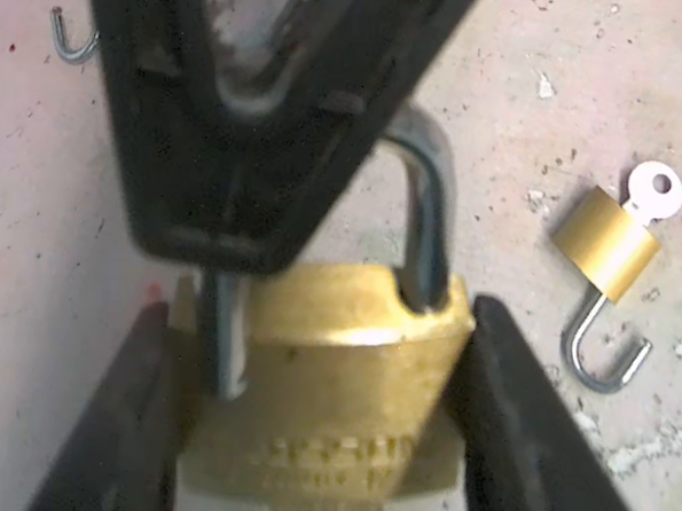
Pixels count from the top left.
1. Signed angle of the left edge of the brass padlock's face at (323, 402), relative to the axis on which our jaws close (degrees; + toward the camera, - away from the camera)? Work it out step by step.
Normal (right, down, forward): (0.00, 0.46, -0.89)
Line between the fingertips: (1.00, -0.01, 0.04)
Result: -2
